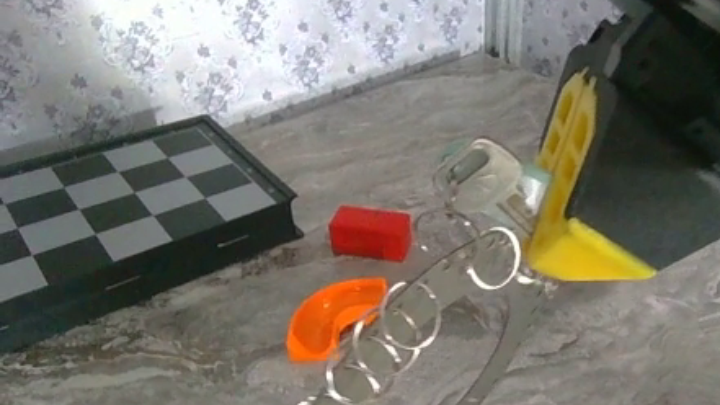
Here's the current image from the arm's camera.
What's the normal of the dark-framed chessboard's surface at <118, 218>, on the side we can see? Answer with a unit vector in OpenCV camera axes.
(-0.08, -0.83, -0.55)

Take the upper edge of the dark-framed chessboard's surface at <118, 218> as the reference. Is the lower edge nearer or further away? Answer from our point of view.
Nearer

